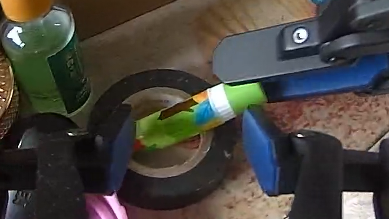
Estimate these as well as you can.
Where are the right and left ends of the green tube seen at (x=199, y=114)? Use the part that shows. (x=261, y=85) and (x=137, y=140)
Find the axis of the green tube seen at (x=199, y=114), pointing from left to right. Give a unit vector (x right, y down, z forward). (0.81, -0.37, -0.46)
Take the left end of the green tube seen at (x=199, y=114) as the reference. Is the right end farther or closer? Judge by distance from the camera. Closer.
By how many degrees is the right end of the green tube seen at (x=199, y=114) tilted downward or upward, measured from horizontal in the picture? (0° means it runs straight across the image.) Upward by 24 degrees.
